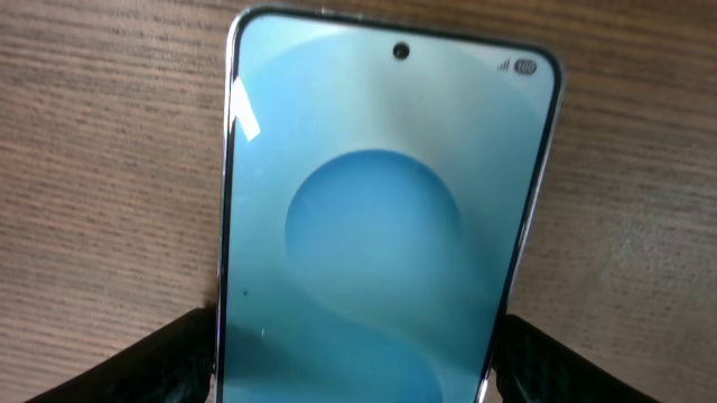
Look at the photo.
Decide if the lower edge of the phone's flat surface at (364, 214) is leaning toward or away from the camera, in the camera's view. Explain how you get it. Normal (right, down, forward): (0.02, 0.22, -0.97)
Result: Away
